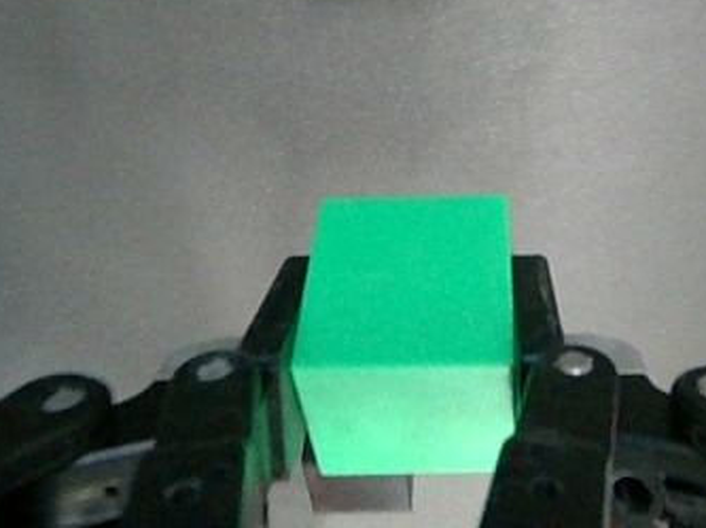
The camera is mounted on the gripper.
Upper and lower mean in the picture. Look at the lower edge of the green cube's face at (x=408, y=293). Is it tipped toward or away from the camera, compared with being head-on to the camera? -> Toward
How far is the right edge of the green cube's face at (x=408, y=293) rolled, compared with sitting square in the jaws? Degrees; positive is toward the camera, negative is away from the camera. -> 0
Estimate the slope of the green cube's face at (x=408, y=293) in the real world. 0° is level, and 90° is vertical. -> 88 degrees
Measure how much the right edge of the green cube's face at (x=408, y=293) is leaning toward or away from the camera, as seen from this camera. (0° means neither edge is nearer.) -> 5 degrees toward
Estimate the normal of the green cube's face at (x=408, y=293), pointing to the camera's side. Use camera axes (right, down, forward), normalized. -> (-0.11, -0.61, -0.78)
